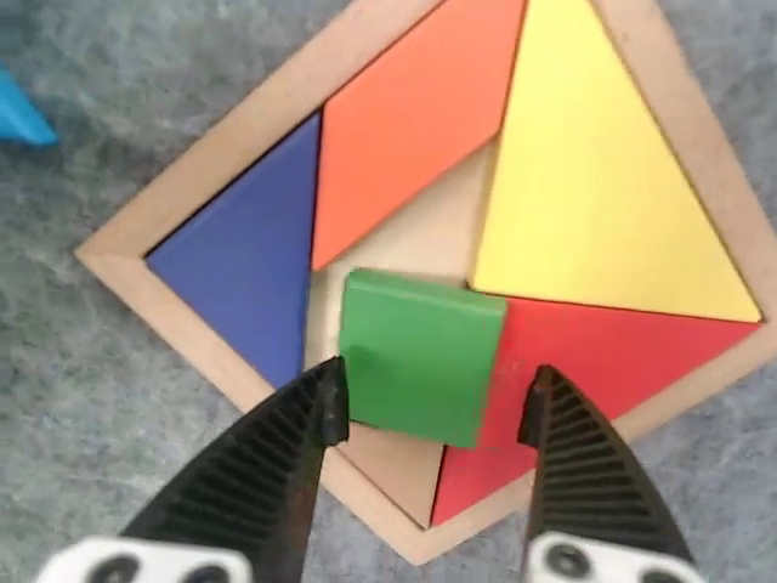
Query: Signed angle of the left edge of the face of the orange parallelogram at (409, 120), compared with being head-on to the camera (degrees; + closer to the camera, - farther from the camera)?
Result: 4
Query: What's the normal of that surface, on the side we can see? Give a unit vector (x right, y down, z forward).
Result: (0.03, 0.35, -0.93)
